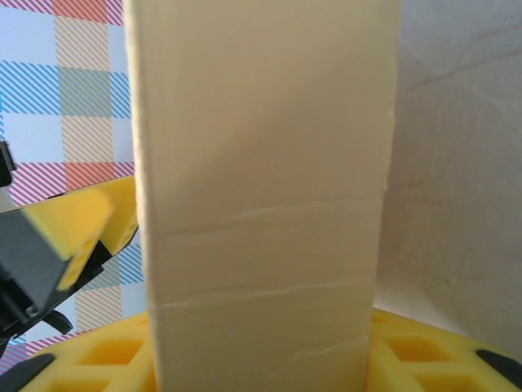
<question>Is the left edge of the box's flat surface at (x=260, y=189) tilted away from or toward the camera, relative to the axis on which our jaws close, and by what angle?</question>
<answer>toward by 9 degrees</answer>
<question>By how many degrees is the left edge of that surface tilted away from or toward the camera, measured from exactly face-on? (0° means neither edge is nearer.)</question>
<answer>toward by 9 degrees</answer>
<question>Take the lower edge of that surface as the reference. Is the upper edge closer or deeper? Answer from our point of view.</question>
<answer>closer</answer>
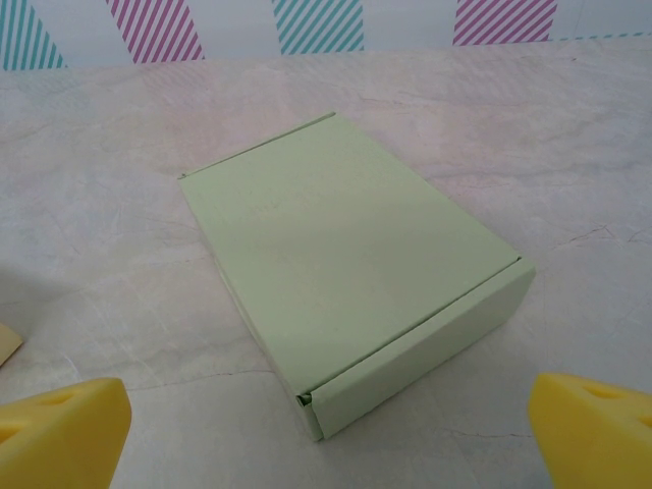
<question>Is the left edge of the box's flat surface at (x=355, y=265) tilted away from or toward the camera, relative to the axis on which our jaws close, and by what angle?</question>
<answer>away by 6 degrees</answer>
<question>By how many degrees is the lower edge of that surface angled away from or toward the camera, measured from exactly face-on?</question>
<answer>toward by 38 degrees</answer>
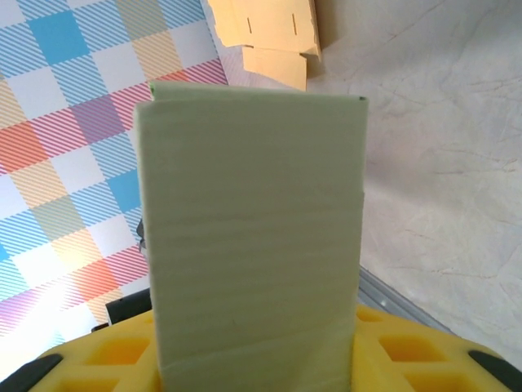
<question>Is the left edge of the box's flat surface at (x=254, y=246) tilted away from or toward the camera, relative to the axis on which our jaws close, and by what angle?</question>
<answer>toward by 16 degrees</answer>
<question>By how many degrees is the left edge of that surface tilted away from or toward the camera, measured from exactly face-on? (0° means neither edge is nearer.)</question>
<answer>toward by 16 degrees</answer>
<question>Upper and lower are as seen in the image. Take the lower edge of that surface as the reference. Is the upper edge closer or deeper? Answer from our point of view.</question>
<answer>closer</answer>
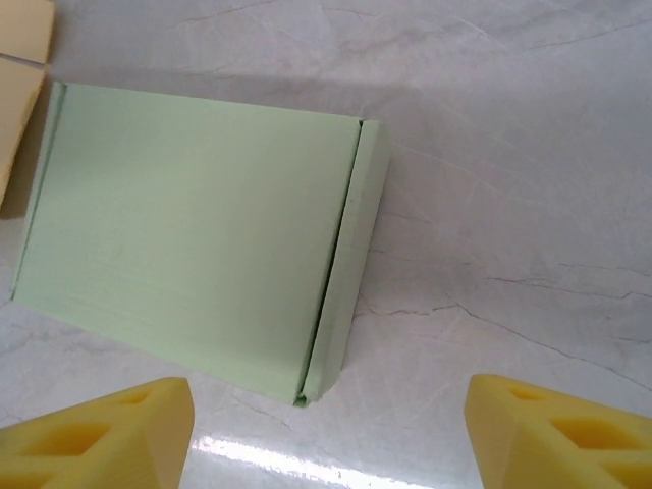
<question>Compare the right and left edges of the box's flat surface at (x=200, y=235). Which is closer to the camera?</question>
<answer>right</answer>
